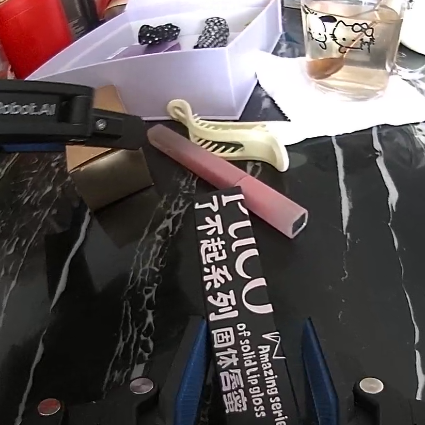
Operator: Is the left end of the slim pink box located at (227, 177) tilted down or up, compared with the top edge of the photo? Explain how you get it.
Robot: Ends: left (148, 130); right (305, 226)
Result: up
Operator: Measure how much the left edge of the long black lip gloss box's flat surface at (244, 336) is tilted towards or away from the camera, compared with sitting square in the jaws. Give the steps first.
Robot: Normal (right, down, forward): x=-0.20, y=-0.66, z=-0.72
Line between the fingertips: x=0.99, y=0.00, z=-0.13
Result: away by 5°
